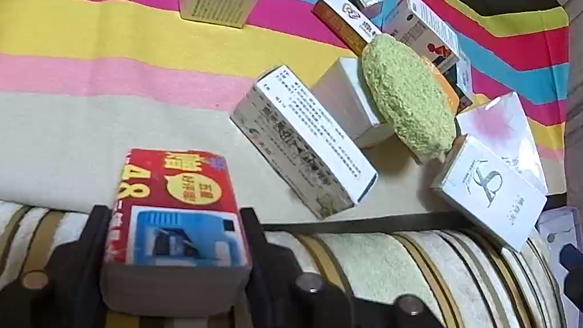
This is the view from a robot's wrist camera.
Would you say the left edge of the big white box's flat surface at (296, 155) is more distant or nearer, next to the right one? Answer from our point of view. More distant
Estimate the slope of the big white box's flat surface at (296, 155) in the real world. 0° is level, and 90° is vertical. 89 degrees
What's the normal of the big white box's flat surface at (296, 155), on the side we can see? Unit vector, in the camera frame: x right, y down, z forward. x=-0.57, y=0.54, z=-0.62
